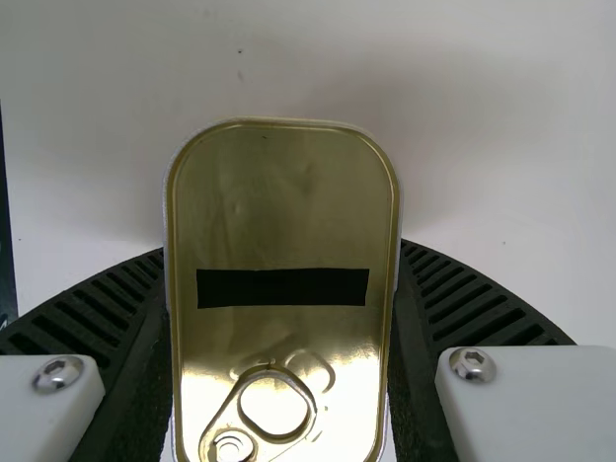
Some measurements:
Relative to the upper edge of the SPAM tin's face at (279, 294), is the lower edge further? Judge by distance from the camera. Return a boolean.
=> true
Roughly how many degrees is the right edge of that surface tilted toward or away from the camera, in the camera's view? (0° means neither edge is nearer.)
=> 1° away
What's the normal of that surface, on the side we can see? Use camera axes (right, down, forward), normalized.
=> (0.08, 0.11, -0.99)
